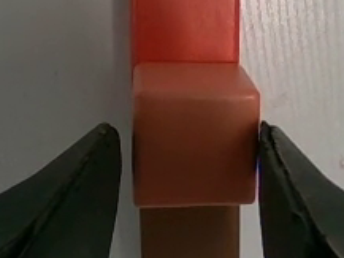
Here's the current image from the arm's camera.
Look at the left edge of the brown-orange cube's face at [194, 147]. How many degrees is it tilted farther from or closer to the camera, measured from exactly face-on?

Closer by 4°

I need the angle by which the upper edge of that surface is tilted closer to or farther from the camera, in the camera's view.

Closer by 20°

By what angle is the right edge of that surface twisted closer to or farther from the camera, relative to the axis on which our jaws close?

Farther by 6°

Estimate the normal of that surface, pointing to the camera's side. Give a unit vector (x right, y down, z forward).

(0.03, 0.31, -0.95)

